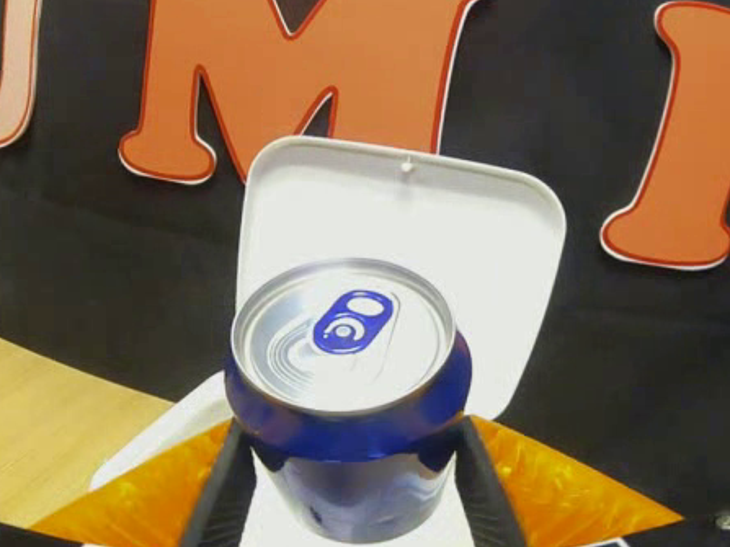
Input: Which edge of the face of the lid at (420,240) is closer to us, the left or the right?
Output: right
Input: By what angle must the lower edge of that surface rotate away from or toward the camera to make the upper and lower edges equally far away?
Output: turn it 14 degrees toward the camera
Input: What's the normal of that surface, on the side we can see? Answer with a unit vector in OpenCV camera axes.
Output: (-0.25, 0.31, -0.92)
